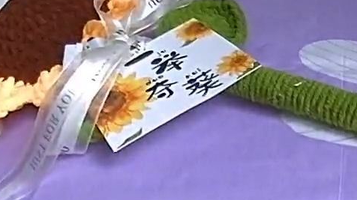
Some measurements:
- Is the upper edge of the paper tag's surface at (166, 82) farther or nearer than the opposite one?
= farther
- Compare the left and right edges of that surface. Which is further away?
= the left edge
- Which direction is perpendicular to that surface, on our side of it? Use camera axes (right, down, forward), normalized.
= x=-0.28, y=-0.72, z=-0.63
